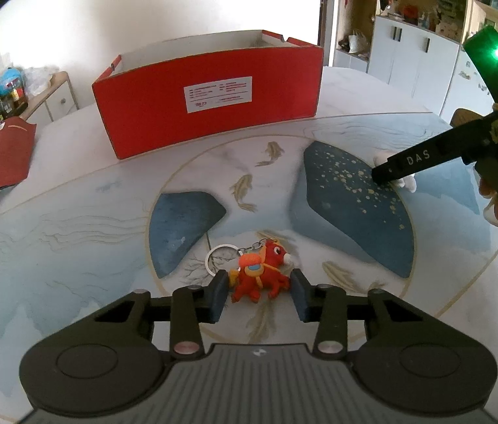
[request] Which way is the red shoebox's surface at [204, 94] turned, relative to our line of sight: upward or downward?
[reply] Down.
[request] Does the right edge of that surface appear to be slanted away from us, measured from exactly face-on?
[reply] Yep.
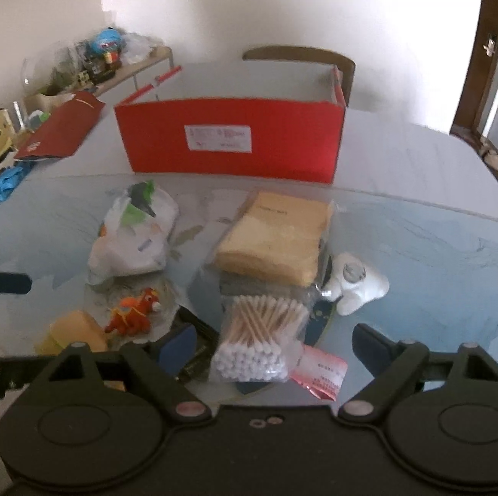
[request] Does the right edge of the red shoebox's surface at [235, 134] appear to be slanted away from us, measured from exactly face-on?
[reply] Nope.
